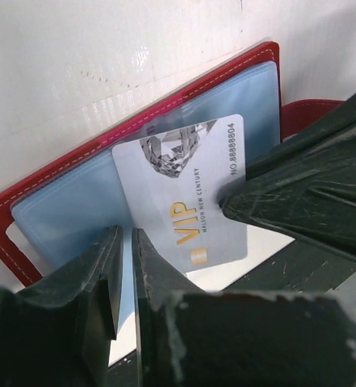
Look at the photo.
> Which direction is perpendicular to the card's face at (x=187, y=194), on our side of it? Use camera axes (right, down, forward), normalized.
[0.26, 0.55, -0.80]
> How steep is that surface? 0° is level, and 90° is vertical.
21°
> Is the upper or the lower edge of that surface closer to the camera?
upper
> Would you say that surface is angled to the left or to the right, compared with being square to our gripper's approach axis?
right
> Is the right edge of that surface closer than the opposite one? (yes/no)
no
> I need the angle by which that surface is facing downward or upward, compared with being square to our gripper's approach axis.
17° up
